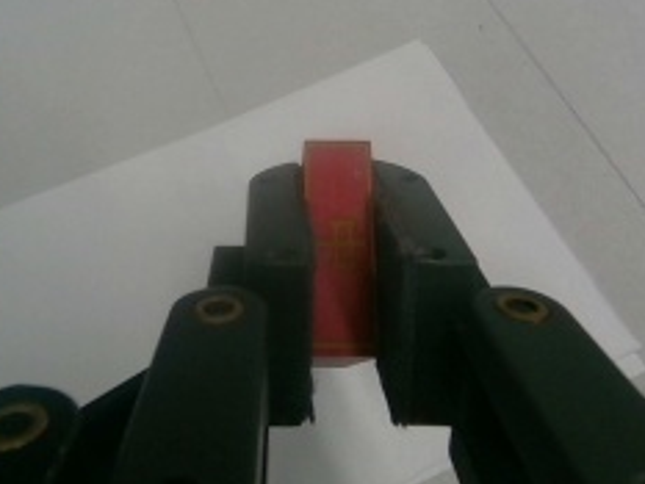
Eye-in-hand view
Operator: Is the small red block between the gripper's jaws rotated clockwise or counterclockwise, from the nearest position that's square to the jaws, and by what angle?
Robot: counterclockwise by 1°
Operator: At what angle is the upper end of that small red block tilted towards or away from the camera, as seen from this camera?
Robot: away by 15°
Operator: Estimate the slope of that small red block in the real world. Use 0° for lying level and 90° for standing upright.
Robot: 3°
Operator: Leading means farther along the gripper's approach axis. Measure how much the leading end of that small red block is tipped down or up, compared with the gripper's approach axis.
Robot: up by 50°
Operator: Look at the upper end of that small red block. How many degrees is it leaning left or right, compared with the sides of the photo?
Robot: left by 3°
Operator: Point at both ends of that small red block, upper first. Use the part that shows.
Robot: <338, 141> and <348, 360>
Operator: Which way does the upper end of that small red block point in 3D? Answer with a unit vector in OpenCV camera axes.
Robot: x=-0.03, y=-0.96, z=0.27
